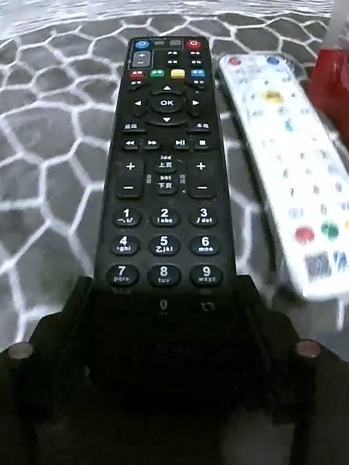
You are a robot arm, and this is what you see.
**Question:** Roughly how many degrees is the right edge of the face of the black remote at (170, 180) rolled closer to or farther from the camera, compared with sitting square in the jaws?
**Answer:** 5° closer

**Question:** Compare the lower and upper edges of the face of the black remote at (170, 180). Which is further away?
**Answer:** Upper

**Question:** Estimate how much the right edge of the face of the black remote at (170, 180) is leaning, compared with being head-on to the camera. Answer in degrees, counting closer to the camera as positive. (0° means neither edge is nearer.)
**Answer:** 4

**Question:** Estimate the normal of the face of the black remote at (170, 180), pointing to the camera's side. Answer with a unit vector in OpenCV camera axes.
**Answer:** [-0.05, -0.44, -0.90]

